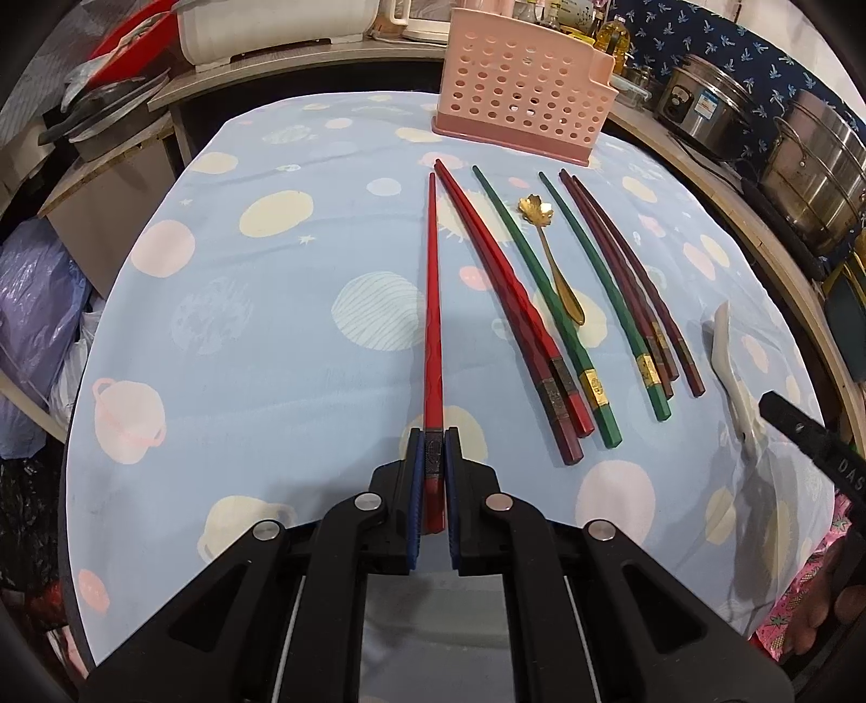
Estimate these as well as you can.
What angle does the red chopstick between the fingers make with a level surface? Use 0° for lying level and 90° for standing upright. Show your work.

Ends: lower (434,533); upper (431,172)
Axis, upper to lower (right, down, forward): (0.01, 0.84, -0.55)
Up: (0.13, -0.52, -0.84)
Result: 1°

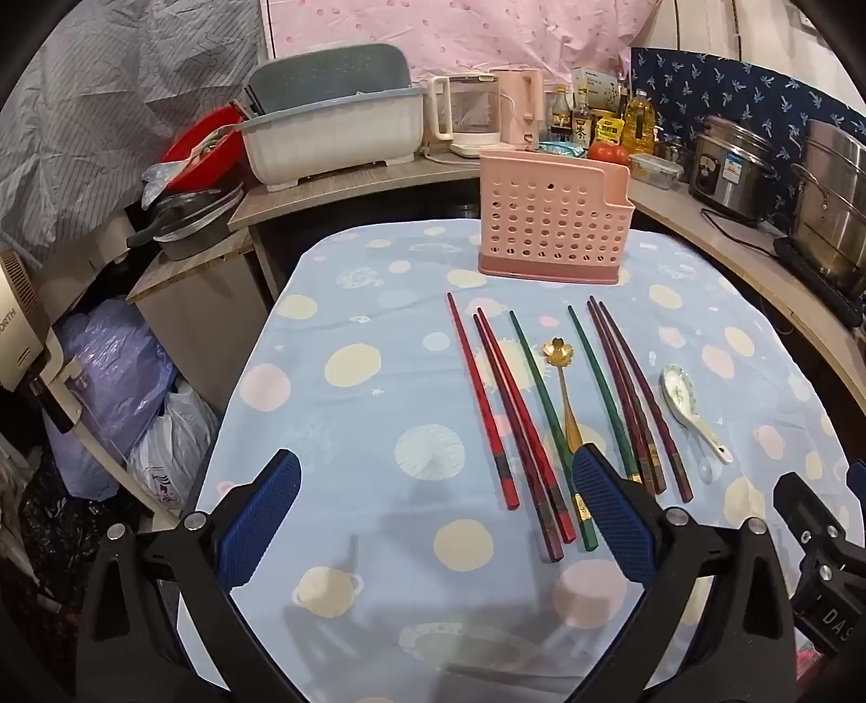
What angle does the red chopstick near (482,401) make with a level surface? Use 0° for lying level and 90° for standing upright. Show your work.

Ends: upper (448,293); lower (514,509)
Axis, lower to upper (right, down, forward): (-0.14, -0.67, 0.73)
Up: (-0.05, -0.73, -0.68)
Result: 0°

